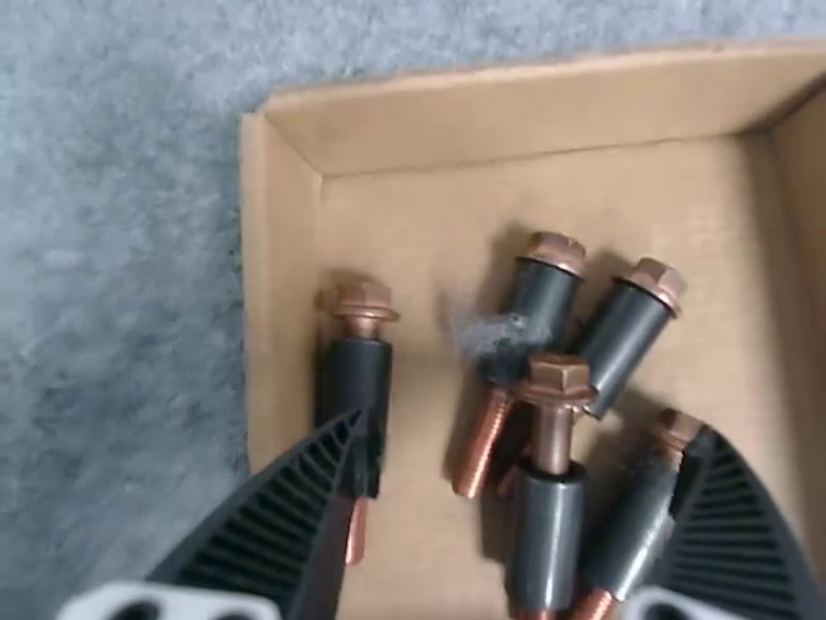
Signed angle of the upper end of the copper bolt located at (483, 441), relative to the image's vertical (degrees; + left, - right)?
-22
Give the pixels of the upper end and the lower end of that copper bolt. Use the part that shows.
(503, 389) and (461, 496)
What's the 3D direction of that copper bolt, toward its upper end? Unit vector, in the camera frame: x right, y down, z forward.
x=0.36, y=-0.93, z=-0.05
